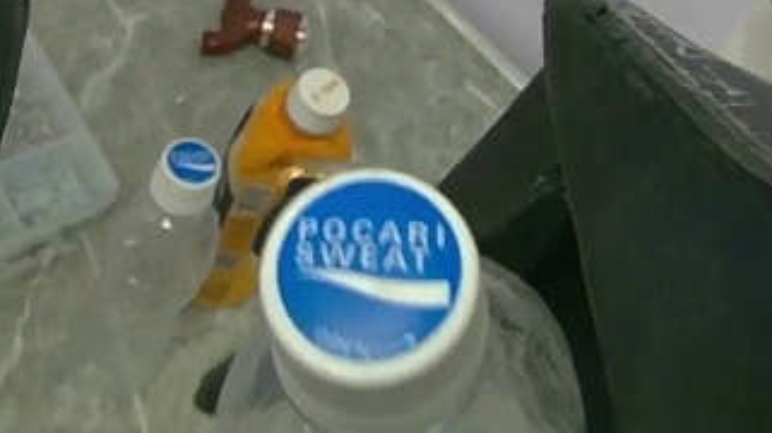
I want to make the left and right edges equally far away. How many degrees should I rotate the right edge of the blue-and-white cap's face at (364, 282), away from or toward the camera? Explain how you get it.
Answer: Normal (right, down, forward): (-0.07, -0.32, -0.95)
Result: Turn it 5° away from the camera
